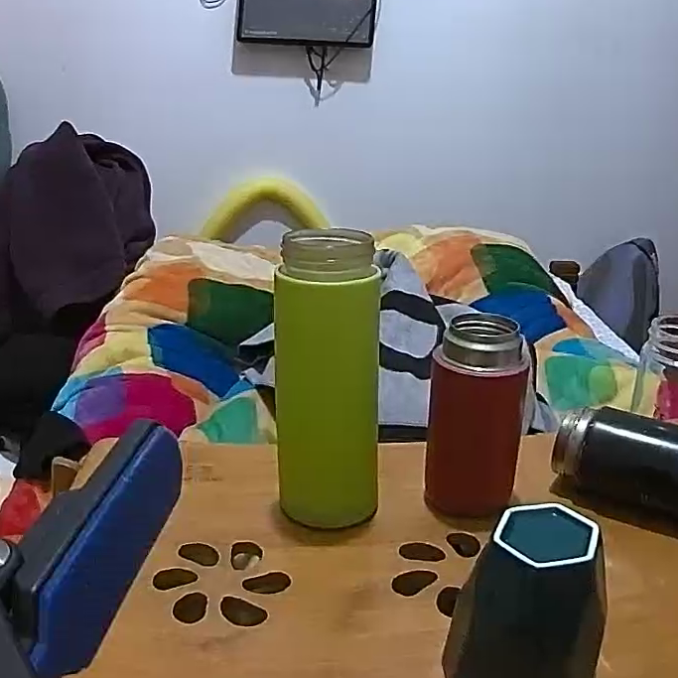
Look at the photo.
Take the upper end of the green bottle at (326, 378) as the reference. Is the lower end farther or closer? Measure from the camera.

farther

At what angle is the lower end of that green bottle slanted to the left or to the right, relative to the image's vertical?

1° to the left

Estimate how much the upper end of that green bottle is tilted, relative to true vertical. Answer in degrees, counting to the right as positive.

2

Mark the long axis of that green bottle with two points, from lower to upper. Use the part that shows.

(326, 527) and (332, 229)

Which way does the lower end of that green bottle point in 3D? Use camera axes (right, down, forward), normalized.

[-0.04, 0.94, 0.34]

